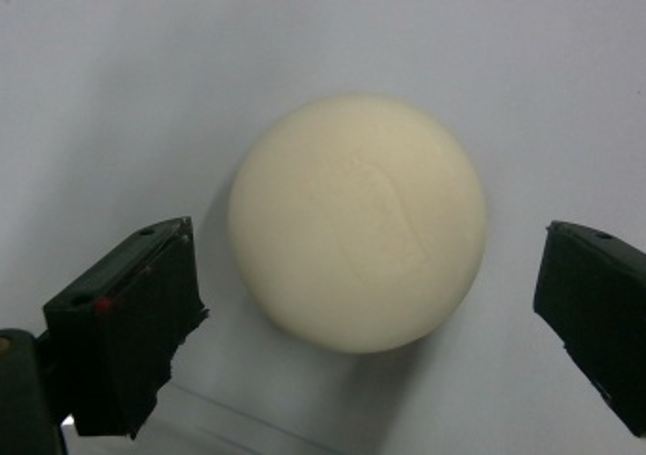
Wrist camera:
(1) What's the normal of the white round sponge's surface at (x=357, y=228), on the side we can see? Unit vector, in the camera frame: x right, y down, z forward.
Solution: [0.01, -0.08, -1.00]
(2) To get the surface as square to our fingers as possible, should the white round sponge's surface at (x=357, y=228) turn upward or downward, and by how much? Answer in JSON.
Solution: {"turn": "down", "degrees": 22}
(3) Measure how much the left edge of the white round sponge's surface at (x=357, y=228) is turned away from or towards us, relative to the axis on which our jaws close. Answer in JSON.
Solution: {"direction": "towards", "degrees": 2}
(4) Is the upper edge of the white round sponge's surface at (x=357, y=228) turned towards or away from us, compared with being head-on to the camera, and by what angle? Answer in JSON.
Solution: {"direction": "away", "degrees": 4}
